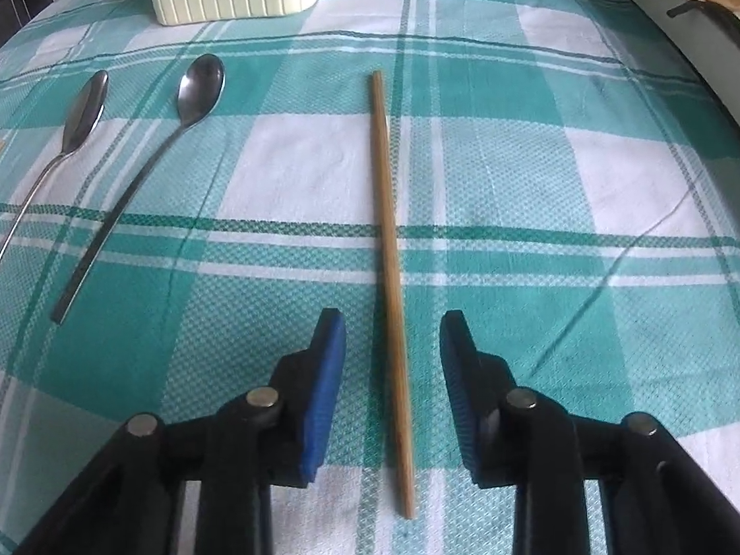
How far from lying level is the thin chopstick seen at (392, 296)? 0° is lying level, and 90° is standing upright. 1°
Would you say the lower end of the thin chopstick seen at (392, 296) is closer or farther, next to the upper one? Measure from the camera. closer
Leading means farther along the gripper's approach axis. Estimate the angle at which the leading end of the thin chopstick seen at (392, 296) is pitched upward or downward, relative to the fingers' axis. 37° up
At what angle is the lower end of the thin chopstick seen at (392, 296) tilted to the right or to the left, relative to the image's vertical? 5° right
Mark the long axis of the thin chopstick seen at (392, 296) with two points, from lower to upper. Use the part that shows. (410, 518) and (375, 71)
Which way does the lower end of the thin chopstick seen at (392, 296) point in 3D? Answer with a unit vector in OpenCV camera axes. [0.04, 0.87, -0.49]
